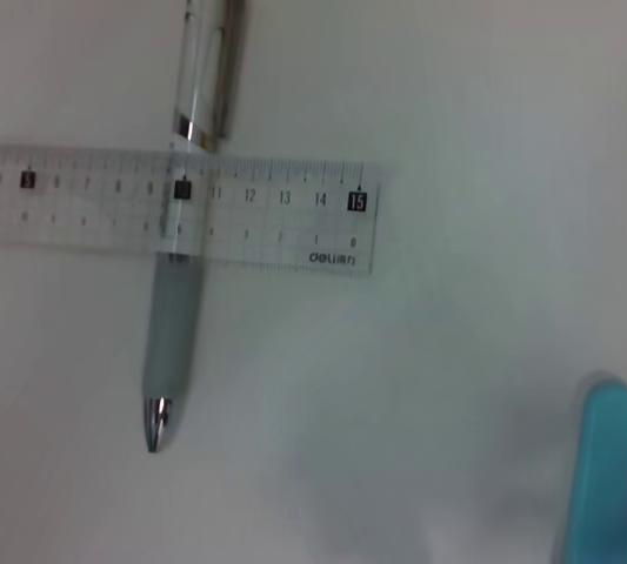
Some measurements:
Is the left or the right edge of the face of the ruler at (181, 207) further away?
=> the left edge
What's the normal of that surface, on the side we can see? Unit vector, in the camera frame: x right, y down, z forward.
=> x=-0.37, y=-0.04, z=-0.93
